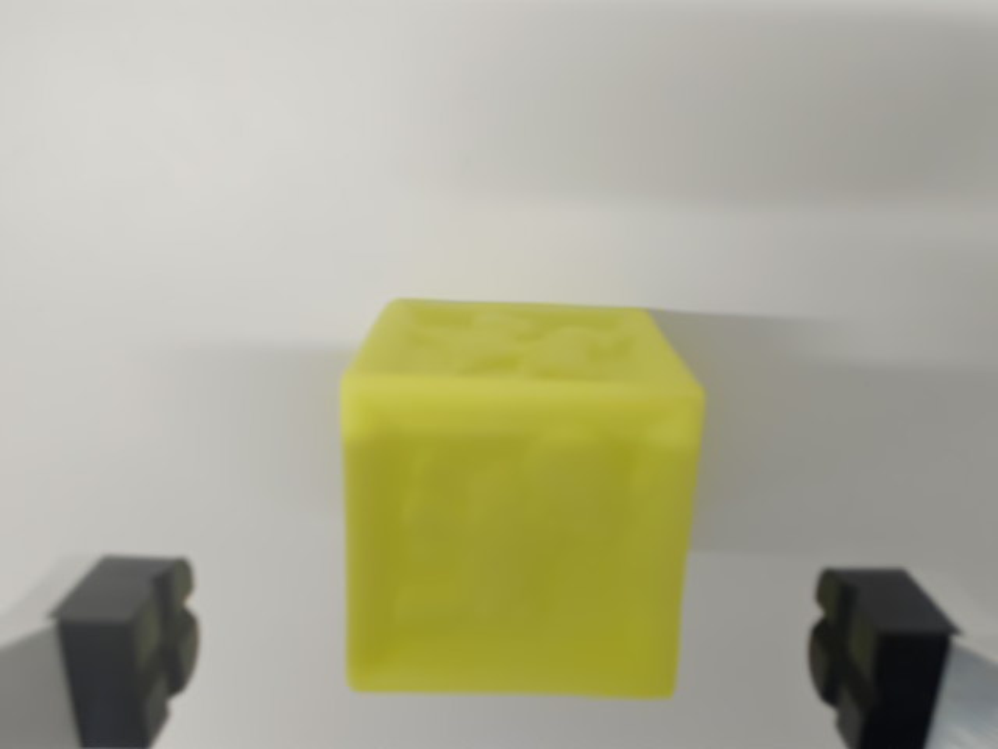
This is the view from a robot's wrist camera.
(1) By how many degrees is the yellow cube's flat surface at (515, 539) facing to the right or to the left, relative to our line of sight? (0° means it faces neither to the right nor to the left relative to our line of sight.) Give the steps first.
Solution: Normal (right, down, forward): x=0.02, y=0.26, z=-0.97
Result: 2° to the right
